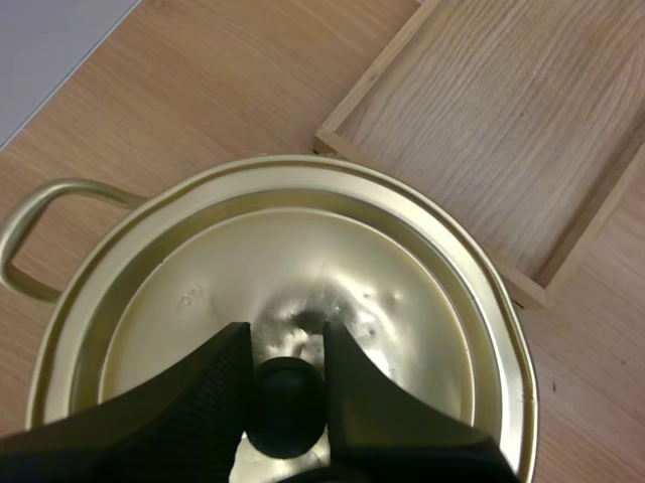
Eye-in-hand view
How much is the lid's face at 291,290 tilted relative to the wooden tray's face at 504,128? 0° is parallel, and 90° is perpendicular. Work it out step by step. Normal (right, down, forward): x=0.00, y=-0.14, z=-0.99
Other normal: x=0.03, y=-0.12, z=-0.99
Result: 2 degrees
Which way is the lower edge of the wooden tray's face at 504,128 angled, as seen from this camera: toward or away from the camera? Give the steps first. Normal (right, down, forward): x=0.03, y=-0.12, z=-0.99
Result: toward
